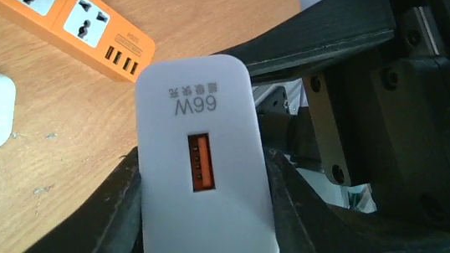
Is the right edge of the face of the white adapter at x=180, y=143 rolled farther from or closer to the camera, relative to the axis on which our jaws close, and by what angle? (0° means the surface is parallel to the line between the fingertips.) 3° farther from the camera.
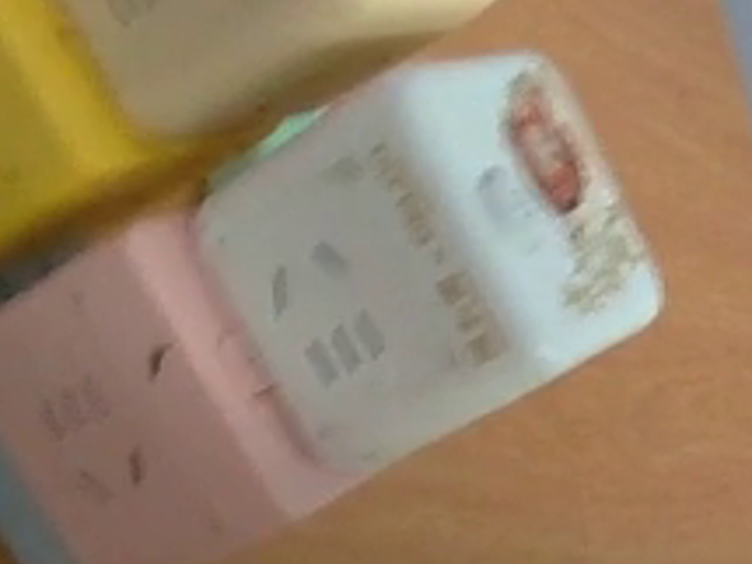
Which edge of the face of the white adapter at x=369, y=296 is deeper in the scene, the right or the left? The left edge.
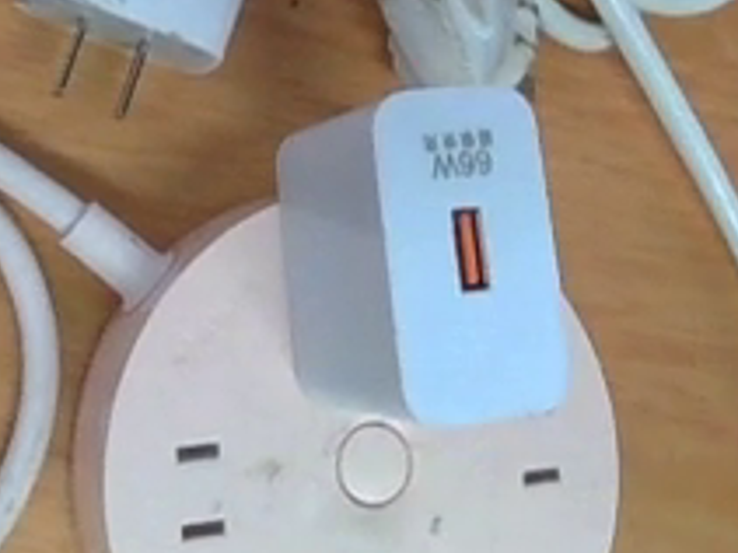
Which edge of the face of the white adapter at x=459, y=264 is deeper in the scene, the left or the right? The right edge.
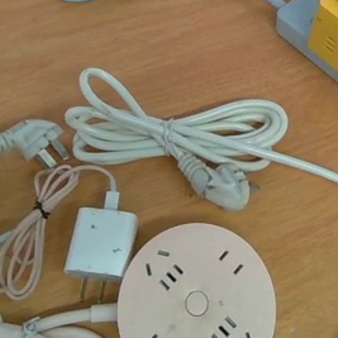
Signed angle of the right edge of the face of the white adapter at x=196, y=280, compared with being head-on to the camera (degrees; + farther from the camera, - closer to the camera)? 0
